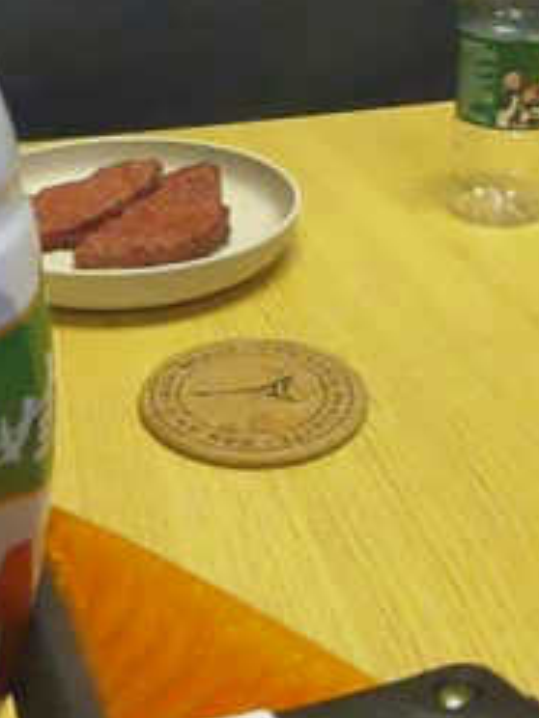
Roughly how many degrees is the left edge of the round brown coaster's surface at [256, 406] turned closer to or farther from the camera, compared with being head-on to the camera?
8° closer.

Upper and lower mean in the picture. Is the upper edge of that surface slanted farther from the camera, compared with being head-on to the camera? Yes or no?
Yes.

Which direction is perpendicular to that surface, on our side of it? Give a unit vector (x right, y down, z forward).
[0.07, -0.85, -0.53]

